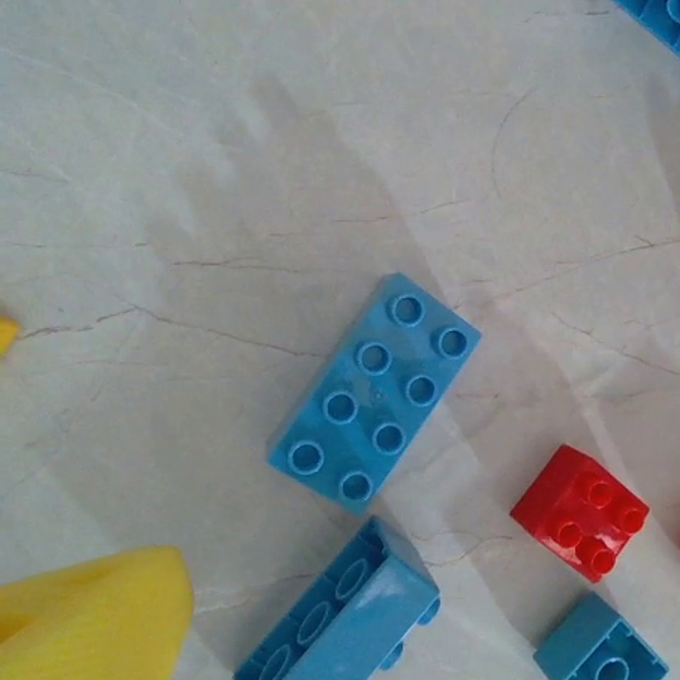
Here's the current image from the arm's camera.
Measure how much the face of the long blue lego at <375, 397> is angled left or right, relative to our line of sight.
9 degrees right

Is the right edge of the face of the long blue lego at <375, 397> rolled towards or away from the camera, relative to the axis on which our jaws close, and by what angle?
18 degrees away

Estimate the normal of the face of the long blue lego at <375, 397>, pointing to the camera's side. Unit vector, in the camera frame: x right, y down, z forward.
[0.10, 0.06, -0.99]

